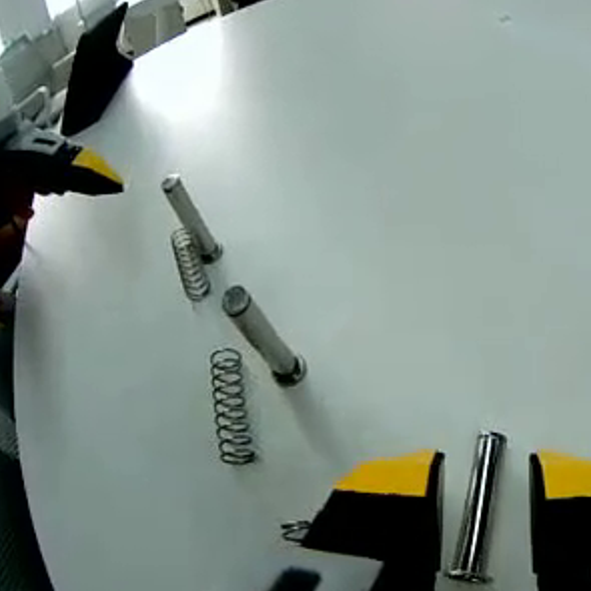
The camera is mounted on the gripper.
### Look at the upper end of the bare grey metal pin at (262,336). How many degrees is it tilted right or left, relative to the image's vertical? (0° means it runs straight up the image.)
Left by 39°.

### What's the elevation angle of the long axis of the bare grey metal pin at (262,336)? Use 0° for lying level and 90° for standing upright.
89°.

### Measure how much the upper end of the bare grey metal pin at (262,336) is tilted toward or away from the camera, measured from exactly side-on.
Toward by 53°.

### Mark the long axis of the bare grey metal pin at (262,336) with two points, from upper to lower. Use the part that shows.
(227,290) and (300,380)

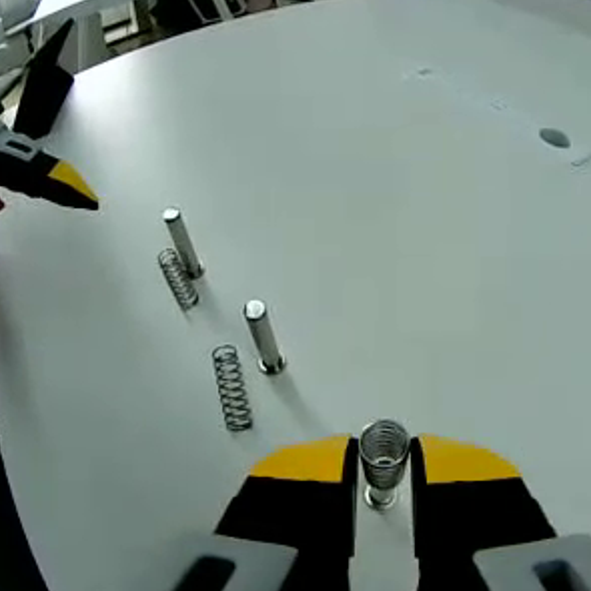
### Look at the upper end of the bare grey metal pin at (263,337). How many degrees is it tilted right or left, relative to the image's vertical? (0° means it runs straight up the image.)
Left by 18°.

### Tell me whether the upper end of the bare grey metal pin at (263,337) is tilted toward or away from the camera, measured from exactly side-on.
Toward.

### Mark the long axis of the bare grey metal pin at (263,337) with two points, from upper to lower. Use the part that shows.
(251,300) and (276,374)

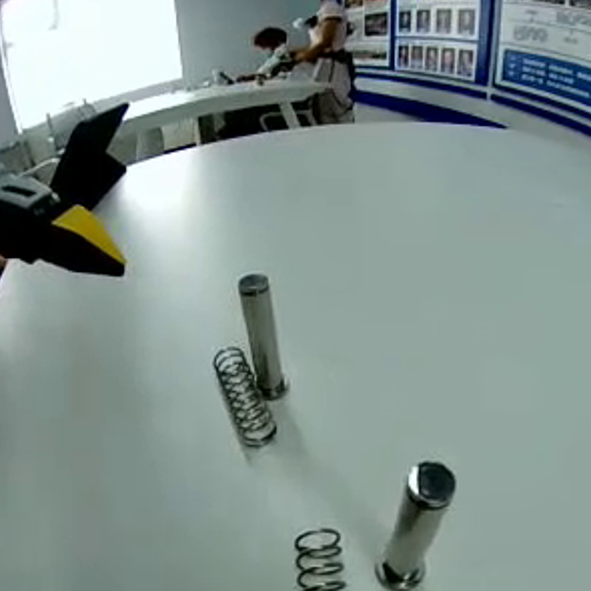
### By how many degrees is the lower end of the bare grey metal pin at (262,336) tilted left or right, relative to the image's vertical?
Right by 9°.

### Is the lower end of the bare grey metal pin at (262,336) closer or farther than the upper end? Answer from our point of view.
Farther.

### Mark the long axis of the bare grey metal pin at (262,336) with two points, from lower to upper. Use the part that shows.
(272,398) and (252,274)

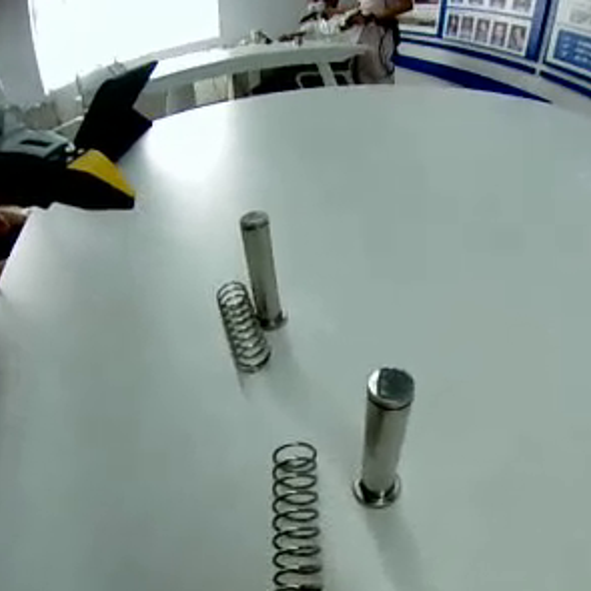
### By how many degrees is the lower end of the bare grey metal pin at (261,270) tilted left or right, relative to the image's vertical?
Right by 9°.

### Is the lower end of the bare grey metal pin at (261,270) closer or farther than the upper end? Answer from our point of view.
Farther.

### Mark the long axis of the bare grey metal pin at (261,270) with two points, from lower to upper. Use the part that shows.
(271,329) and (253,210)

